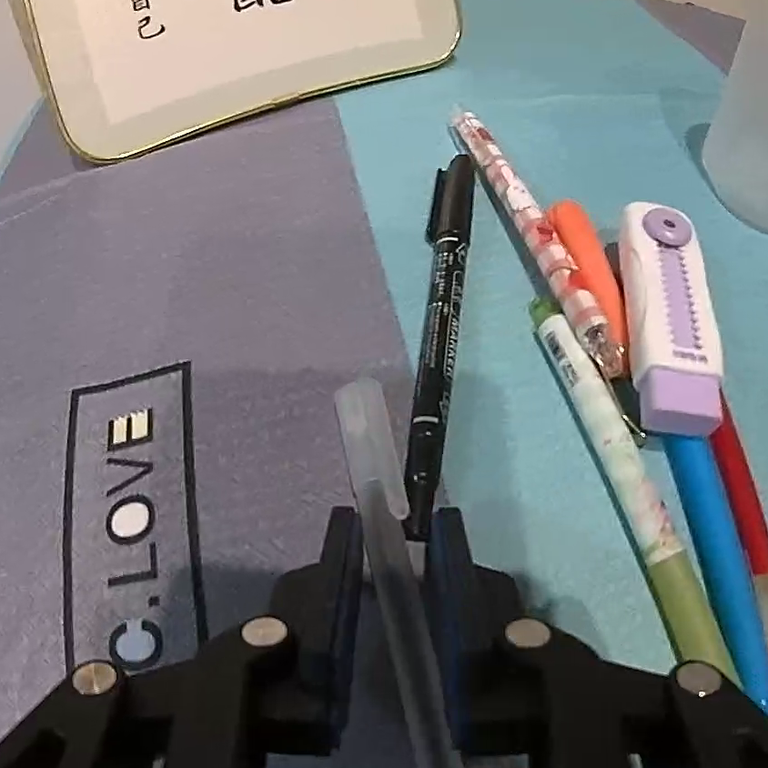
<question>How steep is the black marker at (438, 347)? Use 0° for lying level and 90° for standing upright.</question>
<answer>2°</answer>
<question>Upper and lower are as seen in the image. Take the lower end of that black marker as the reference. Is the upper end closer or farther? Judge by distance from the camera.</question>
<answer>farther</answer>
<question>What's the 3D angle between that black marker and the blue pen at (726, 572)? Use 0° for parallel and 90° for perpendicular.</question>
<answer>16°</answer>
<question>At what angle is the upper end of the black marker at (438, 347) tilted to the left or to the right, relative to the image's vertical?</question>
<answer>7° right</answer>
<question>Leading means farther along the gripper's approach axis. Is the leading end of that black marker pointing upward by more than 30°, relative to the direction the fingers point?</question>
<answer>yes</answer>
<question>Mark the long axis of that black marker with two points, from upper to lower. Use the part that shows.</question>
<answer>(459, 153) and (415, 541)</answer>
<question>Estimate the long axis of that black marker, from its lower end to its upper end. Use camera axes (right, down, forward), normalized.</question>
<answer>x=0.15, y=-0.86, z=0.49</answer>
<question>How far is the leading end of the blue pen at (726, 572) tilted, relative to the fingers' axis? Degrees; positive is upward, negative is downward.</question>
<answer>41</answer>
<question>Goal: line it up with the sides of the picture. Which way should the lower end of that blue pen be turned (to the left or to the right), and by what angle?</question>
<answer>turn it 17° left</answer>
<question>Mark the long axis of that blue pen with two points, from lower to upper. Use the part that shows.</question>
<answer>(763, 717) and (677, 429)</answer>
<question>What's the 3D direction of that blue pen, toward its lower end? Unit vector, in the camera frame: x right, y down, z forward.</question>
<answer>x=0.12, y=0.82, z=-0.55</answer>
